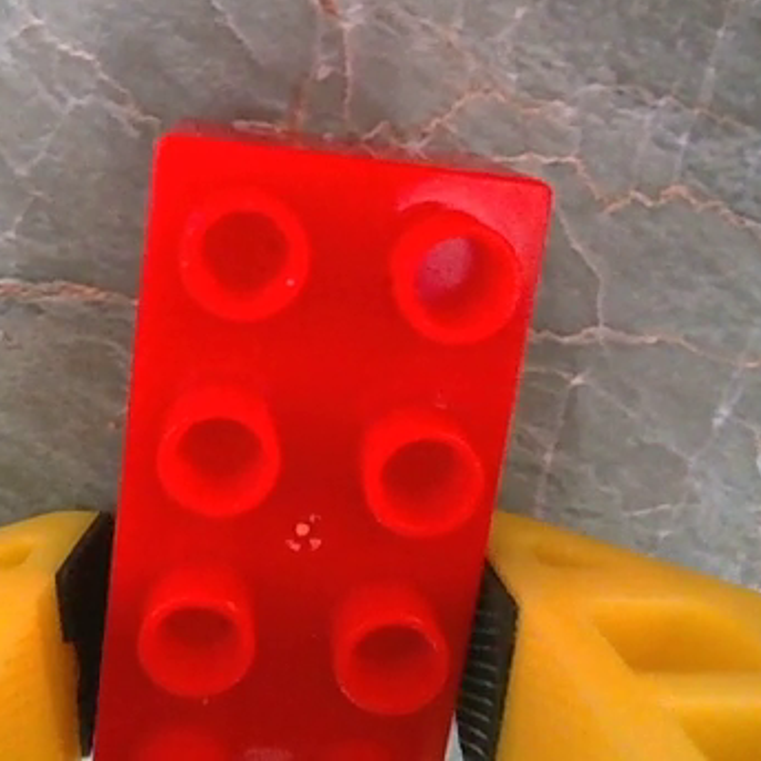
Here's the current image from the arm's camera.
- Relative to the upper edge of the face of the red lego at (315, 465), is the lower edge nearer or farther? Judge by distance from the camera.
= farther
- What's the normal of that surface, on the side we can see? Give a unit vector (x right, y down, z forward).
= (0.12, 0.32, -0.94)
